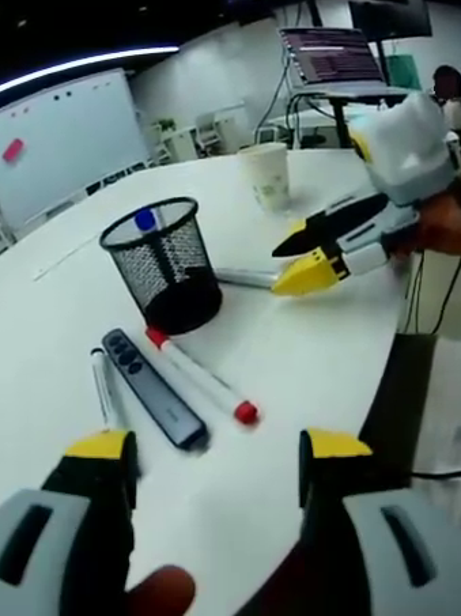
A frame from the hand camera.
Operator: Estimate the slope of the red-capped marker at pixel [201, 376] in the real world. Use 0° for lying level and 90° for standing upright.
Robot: 0 degrees.
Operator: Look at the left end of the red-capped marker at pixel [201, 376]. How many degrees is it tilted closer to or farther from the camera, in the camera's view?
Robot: 41 degrees farther from the camera.
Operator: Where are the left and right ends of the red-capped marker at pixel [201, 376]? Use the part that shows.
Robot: [147, 328] and [256, 421]
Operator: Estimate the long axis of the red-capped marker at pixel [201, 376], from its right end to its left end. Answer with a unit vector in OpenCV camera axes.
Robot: x=-0.66, y=-0.36, z=0.66
